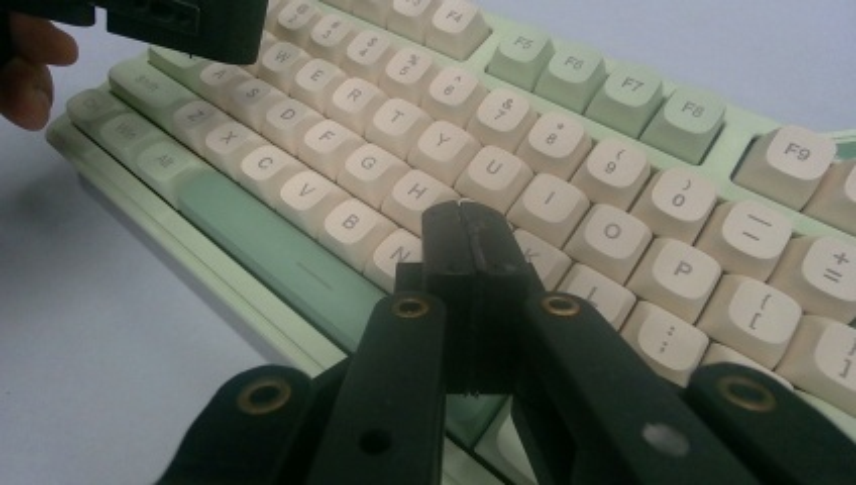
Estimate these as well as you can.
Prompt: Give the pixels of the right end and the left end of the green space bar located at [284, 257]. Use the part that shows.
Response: [372, 326] and [186, 181]

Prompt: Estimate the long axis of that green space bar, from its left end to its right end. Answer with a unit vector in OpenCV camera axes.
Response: [0.78, 0.49, -0.38]

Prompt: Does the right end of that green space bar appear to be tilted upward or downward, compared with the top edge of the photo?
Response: Downward

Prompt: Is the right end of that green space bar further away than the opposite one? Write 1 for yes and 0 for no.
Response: 0

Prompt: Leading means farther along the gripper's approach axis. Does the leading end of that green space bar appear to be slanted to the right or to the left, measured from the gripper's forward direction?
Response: To the left

